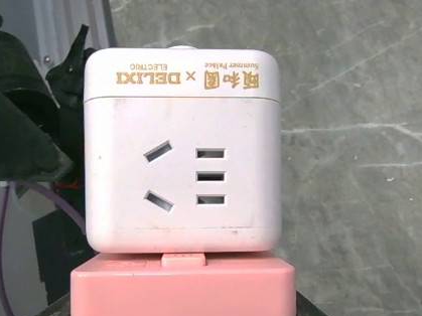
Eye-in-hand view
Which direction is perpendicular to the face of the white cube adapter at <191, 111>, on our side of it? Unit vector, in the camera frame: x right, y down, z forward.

x=0.06, y=-0.17, z=-0.98

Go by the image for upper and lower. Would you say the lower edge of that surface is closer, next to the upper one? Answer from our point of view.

Yes.

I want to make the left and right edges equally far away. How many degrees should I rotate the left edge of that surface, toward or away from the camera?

Turn it away from the camera by 1 degree.

